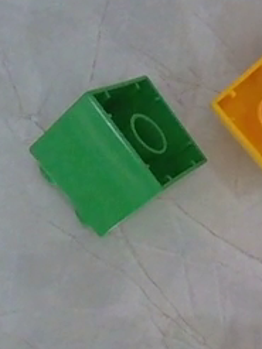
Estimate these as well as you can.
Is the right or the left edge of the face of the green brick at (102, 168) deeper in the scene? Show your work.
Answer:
Normal (right, down, forward): x=-0.54, y=0.27, z=-0.80
Result: left
